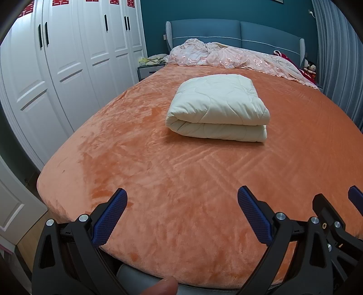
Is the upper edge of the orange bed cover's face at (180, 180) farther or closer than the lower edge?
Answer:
Farther
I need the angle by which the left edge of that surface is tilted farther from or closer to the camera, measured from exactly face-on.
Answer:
5° farther from the camera
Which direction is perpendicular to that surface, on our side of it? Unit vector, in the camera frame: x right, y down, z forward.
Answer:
[-0.07, -0.74, -0.66]
